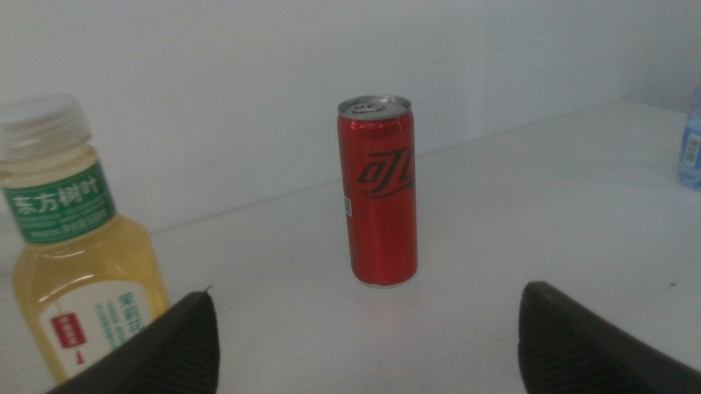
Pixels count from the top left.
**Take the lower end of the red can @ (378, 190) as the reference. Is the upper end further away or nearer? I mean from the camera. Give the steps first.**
Ends: upper (370, 95); lower (387, 285)
Axis, lower to upper (right, down, forward): (-0.11, -0.85, -0.52)
Result: Nearer.

